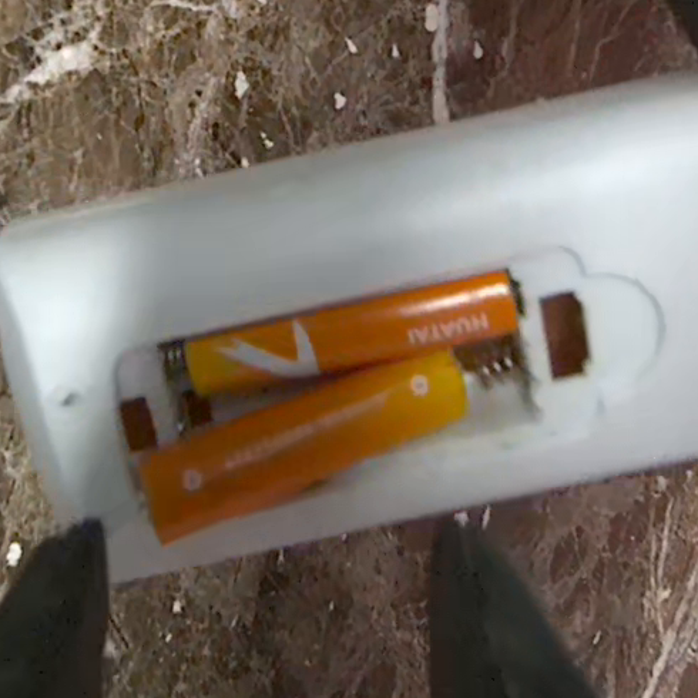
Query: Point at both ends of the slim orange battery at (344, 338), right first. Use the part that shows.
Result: (517, 299) and (172, 377)
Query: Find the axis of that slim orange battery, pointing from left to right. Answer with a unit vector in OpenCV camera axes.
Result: (0.98, -0.21, -0.01)
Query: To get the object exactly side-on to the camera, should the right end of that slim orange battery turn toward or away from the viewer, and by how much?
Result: 0°.
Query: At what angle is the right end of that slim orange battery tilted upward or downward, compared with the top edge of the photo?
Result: Upward by 13°.
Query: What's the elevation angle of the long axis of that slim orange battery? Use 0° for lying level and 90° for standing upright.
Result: 24°.
